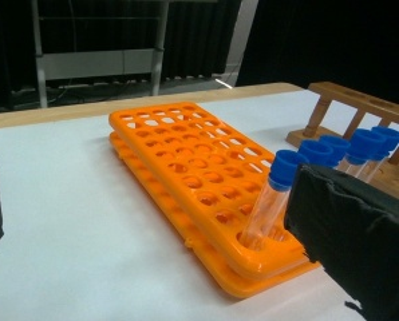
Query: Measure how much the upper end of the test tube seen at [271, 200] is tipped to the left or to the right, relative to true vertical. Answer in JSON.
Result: {"direction": "none", "degrees": 0}
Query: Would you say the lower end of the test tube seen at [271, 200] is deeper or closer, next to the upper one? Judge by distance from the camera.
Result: deeper
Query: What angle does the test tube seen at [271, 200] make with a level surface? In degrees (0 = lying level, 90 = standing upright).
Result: 88°
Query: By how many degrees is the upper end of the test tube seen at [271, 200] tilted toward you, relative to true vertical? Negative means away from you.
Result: 2
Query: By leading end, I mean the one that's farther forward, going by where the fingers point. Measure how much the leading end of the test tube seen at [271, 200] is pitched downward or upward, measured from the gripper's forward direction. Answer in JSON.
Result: {"direction": "down", "degrees": 72}
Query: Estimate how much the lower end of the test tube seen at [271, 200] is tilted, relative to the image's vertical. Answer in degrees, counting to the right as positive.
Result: -25
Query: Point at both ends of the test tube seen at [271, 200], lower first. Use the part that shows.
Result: [248, 248] and [294, 151]
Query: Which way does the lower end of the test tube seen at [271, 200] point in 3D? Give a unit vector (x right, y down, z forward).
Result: [-0.19, 0.81, 0.55]
